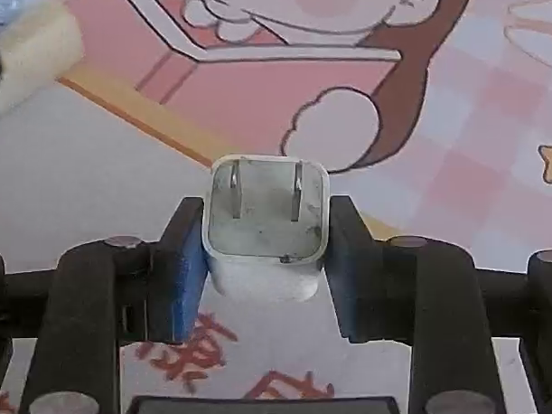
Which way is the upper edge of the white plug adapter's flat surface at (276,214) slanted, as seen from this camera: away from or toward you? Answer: Away
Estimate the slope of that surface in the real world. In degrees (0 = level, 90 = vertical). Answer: 5 degrees
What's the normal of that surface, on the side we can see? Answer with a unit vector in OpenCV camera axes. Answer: (0.01, -0.42, -0.91)
